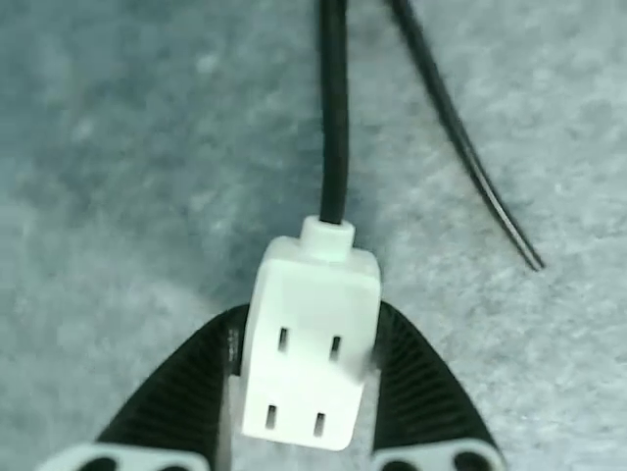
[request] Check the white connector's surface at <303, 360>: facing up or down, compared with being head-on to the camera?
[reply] down
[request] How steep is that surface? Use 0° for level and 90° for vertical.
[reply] 12 degrees
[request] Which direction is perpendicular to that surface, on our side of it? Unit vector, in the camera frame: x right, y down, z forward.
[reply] [0.00, 0.32, -0.95]
